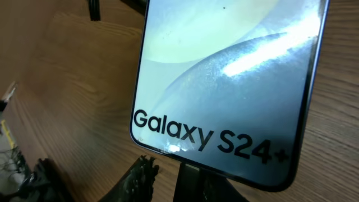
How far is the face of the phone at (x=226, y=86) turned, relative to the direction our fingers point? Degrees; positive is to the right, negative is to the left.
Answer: -29
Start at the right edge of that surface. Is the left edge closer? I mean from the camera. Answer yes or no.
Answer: No.
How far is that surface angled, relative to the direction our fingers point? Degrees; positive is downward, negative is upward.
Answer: -26
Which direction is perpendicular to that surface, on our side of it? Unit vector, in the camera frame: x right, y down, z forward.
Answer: x=-0.44, y=-0.03, z=-0.90
